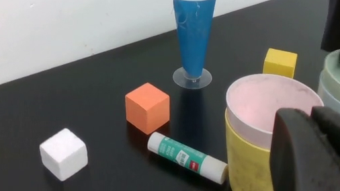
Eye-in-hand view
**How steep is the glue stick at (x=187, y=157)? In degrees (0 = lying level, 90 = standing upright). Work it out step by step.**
Ends: right (x=227, y=175); left (x=148, y=139)
Axis, left to right (right, down, forward): (0.85, 0.31, -0.42)
Up: (0.00, -0.82, -0.57)
Result: 1 degree

